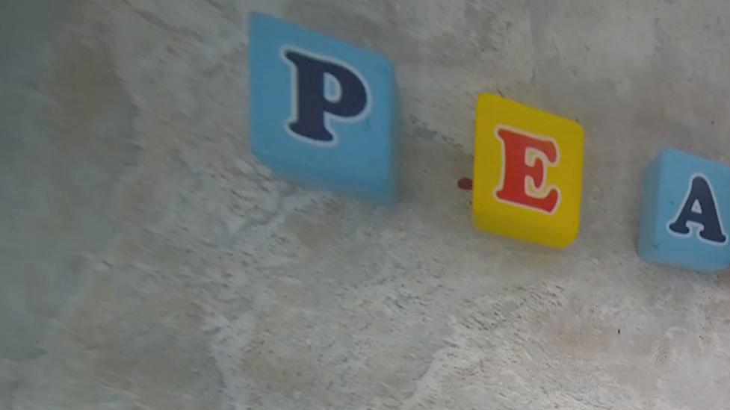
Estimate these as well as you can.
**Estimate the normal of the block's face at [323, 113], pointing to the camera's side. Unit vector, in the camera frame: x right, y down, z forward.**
x=-0.14, y=-0.19, z=-0.97

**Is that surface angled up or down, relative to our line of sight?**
up

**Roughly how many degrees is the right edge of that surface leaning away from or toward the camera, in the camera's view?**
toward the camera by 10 degrees

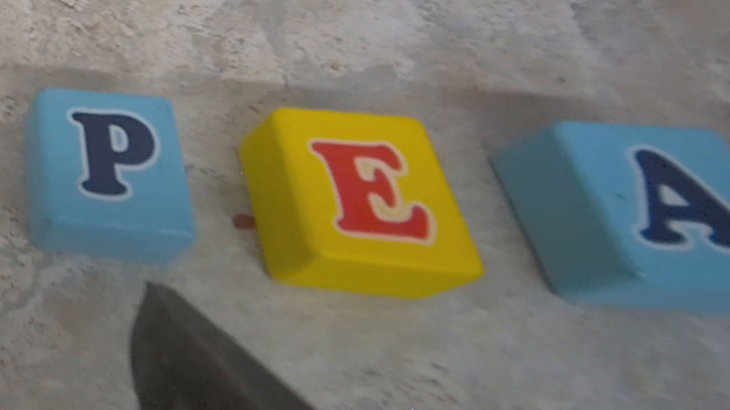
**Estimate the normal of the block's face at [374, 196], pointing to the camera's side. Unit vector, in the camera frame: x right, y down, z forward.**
x=0.46, y=-0.35, z=-0.82

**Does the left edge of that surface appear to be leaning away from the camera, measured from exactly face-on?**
no

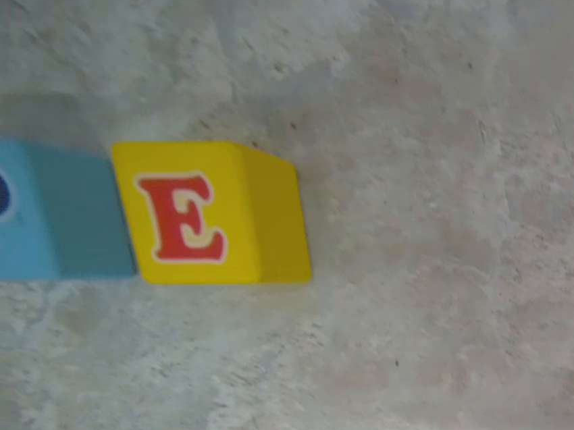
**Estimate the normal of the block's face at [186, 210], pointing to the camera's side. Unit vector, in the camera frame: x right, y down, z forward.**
x=-0.57, y=-0.05, z=-0.82

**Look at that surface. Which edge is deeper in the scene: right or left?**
the left edge

